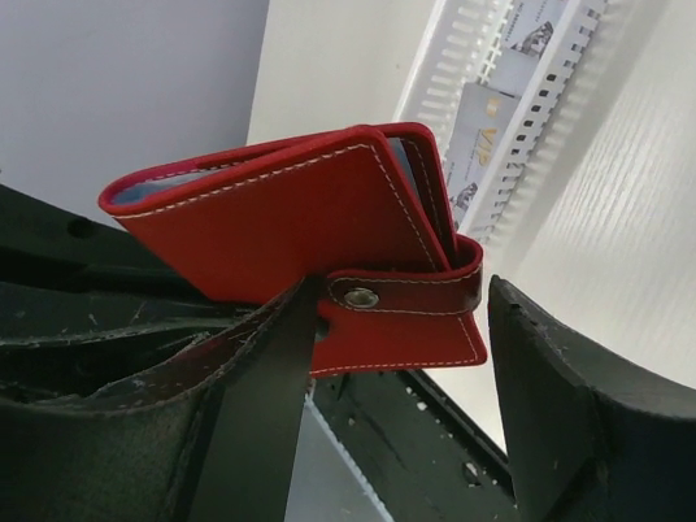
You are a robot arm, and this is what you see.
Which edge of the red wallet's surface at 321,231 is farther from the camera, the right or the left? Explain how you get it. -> Normal (right, down, forward): (-0.13, 0.79, -0.59)
Result: Left
